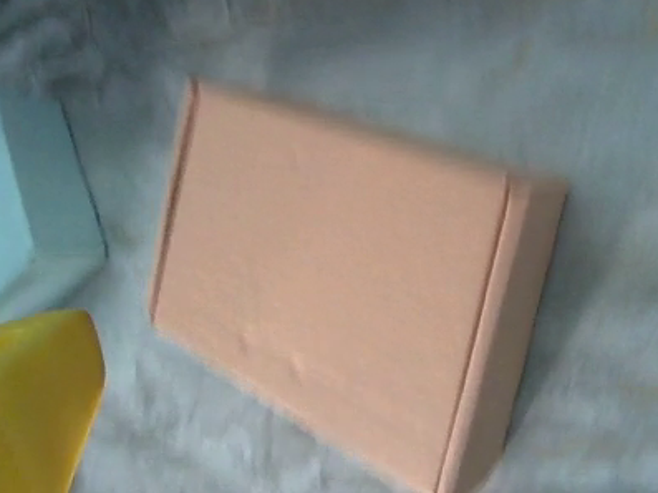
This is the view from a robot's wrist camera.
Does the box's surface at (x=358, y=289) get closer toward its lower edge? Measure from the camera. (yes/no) No
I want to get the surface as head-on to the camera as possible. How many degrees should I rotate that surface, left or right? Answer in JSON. {"turn": "right", "degrees": 36}
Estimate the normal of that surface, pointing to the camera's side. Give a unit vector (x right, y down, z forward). (-0.62, 0.11, -0.78)
